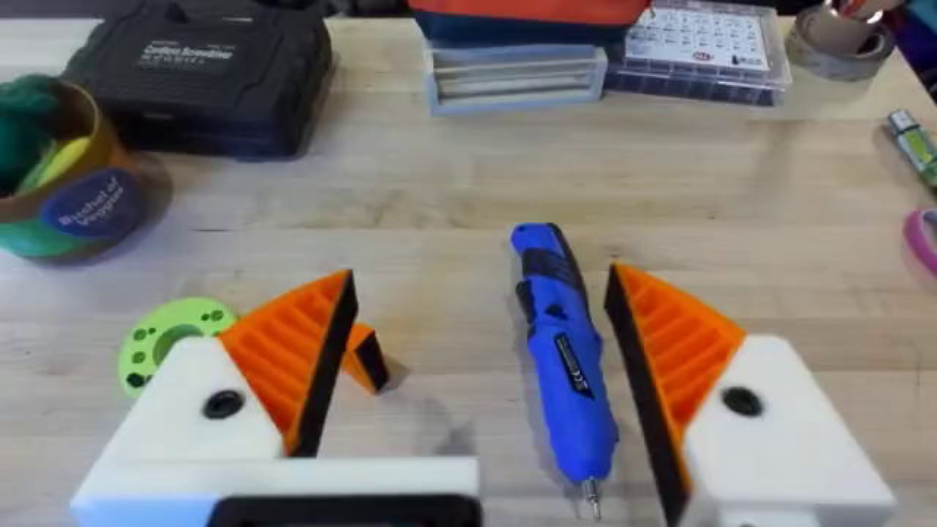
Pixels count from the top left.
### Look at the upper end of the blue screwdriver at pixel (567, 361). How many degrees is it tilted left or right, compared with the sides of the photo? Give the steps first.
Ends: upper (539, 220); lower (599, 520)
Result: Left by 11°

